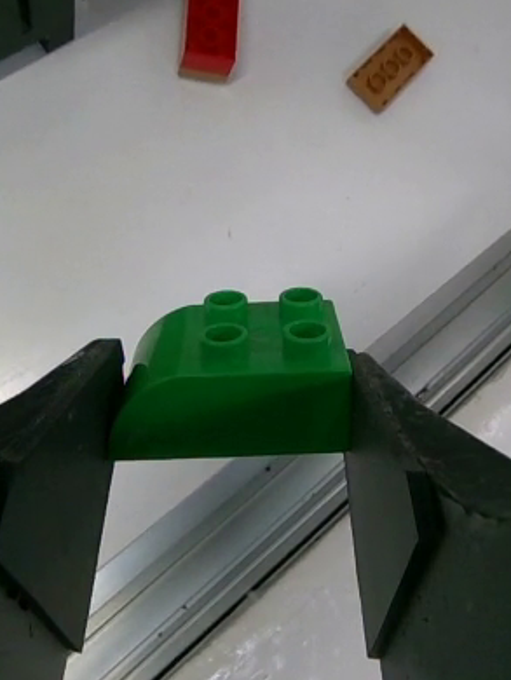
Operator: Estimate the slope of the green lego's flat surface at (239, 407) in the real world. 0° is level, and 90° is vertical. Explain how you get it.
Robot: Normal (right, down, forward): x=0.01, y=0.50, z=-0.87
Up: x=0.27, y=-0.11, z=-0.96
Result: 39 degrees
